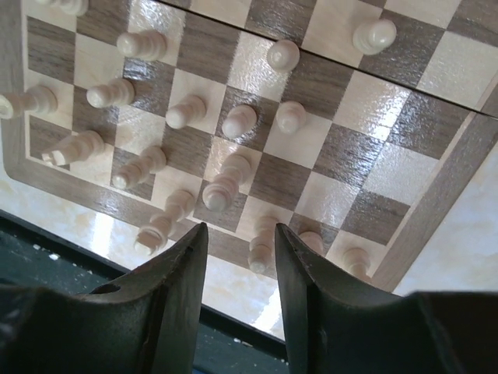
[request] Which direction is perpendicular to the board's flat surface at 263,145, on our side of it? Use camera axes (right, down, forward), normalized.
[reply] x=-0.18, y=0.39, z=-0.90
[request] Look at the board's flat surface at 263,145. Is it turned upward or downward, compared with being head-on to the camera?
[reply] downward
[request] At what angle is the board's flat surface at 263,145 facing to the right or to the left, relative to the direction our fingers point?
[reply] 12 deg to the left
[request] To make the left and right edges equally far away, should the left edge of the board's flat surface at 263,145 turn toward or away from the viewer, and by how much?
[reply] turn it 8 deg toward the viewer
